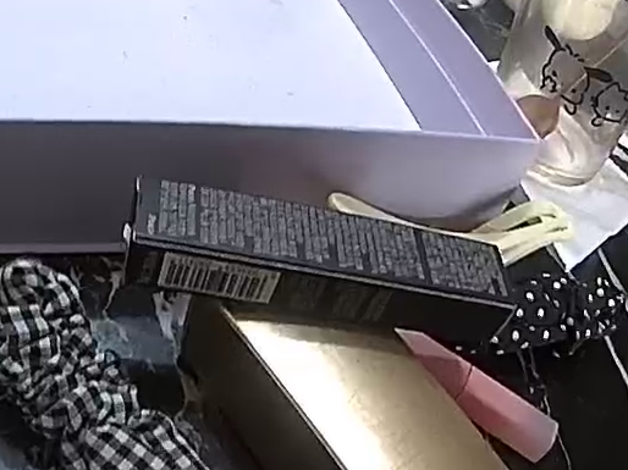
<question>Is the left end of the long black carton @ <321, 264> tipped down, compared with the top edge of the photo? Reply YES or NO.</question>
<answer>NO</answer>
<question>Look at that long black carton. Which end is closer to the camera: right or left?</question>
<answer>Left</answer>
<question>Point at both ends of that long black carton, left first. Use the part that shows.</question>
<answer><126, 227> and <513, 304></answer>
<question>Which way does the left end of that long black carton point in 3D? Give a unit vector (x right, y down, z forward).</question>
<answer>(-0.94, -0.18, -0.29)</answer>
